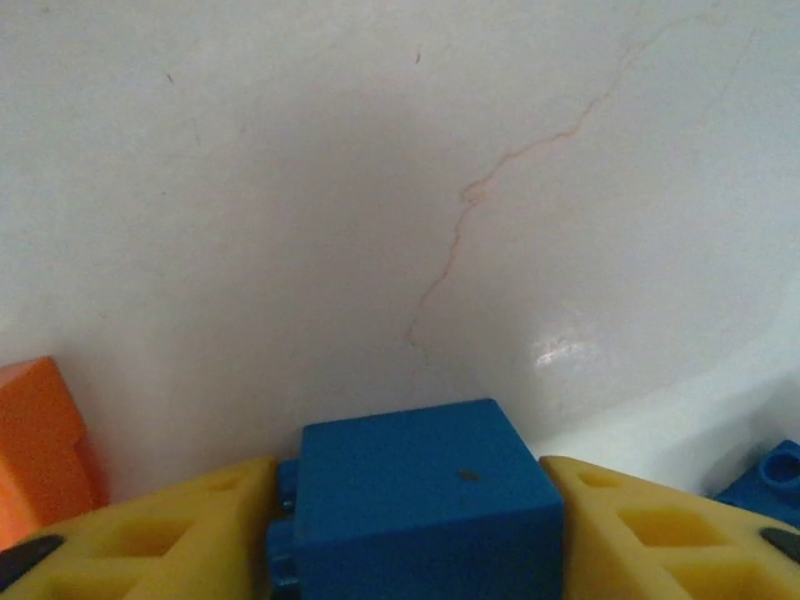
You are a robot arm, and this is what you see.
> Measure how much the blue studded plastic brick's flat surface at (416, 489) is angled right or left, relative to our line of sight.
6° left
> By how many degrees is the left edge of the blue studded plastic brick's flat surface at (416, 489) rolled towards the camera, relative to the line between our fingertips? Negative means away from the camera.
-3
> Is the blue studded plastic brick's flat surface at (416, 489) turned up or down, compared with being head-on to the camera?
Up
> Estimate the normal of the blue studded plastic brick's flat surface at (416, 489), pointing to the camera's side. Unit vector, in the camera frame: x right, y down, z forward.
[-0.08, -0.95, -0.31]
